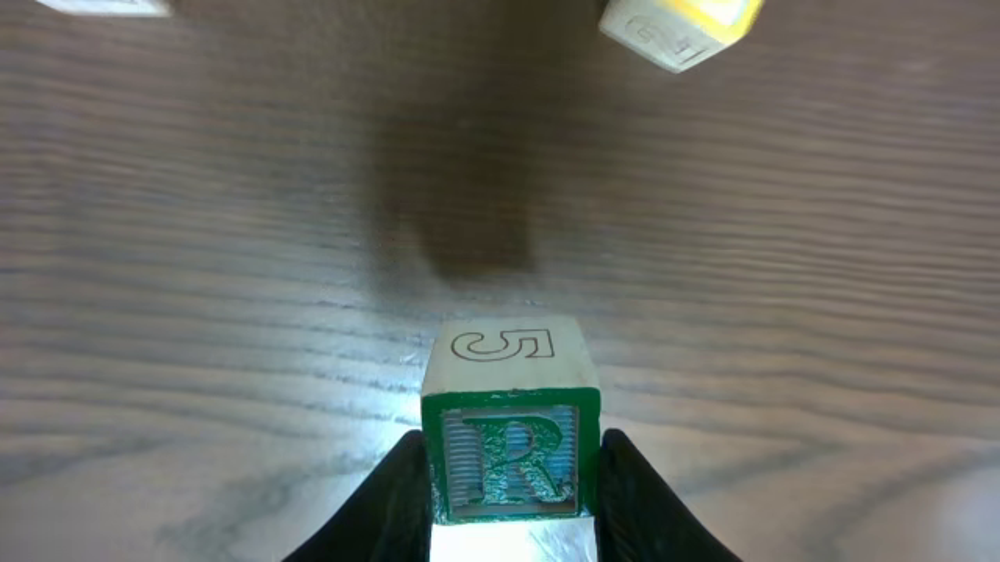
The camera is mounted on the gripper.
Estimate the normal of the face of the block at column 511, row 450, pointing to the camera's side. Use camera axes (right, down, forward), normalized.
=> x=0.00, y=0.22, z=-0.97
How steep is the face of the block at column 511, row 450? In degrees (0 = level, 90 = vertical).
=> 7°.
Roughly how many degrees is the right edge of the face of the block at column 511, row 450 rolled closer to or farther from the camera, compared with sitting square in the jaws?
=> 0°.
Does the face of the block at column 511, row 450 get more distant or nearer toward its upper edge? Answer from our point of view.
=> Nearer.
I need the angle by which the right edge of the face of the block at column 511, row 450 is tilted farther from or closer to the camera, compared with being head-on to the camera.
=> Farther by 1°.
